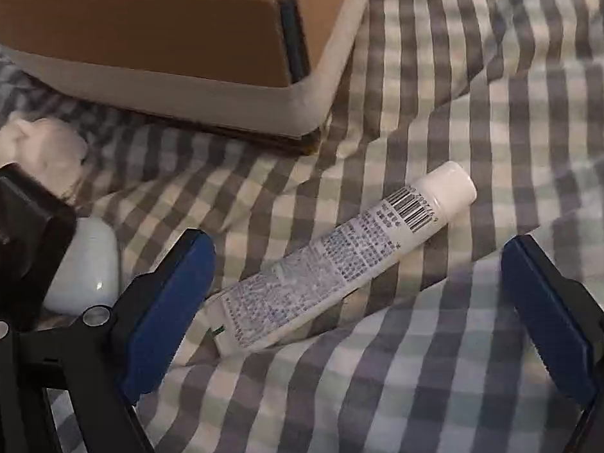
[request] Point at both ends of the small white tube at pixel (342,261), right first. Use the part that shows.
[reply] (468,175) and (211,338)
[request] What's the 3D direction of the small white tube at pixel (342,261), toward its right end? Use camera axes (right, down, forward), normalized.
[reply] [0.83, -0.54, -0.13]
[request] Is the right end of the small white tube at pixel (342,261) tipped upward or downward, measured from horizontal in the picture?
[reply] up
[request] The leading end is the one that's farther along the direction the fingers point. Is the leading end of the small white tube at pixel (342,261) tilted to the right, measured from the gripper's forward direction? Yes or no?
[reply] yes
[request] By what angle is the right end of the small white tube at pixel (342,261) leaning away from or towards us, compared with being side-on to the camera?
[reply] towards by 7 deg
